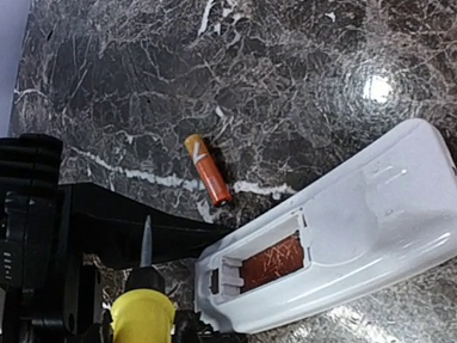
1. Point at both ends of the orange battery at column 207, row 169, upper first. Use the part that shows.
column 190, row 136 and column 224, row 203
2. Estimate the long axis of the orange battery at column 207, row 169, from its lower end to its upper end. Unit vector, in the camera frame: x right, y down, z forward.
x=-0.43, y=-0.80, z=0.43
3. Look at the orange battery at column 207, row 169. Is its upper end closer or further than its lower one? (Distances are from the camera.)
Further.
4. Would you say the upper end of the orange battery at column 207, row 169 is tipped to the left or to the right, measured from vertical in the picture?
Left.
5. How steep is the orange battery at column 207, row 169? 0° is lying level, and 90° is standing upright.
1 degree.
